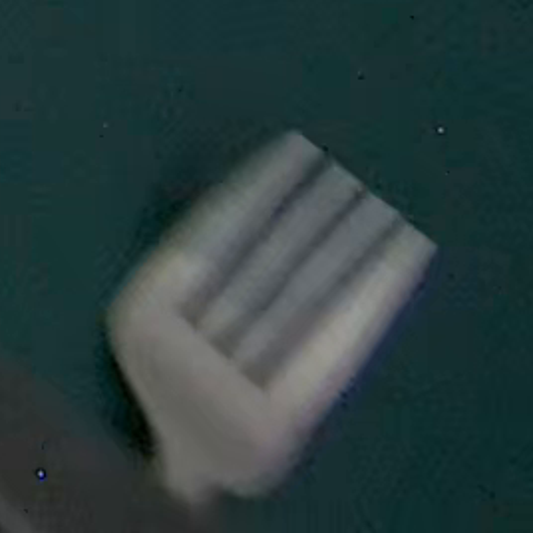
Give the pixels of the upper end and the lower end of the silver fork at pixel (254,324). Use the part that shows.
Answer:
(345,160) and (163,490)
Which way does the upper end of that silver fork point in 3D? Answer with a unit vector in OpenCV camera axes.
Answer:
x=0.42, y=-0.69, z=0.59
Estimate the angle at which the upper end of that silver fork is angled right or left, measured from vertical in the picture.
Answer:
right by 29°
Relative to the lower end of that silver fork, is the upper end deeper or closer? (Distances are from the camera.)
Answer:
deeper
